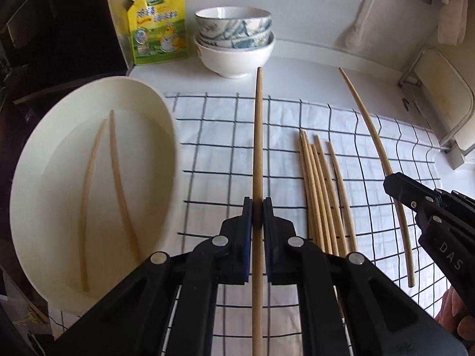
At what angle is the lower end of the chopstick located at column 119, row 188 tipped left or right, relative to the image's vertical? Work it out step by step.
Ends: lower column 140, row 263; upper column 111, row 109
Result: right by 11°

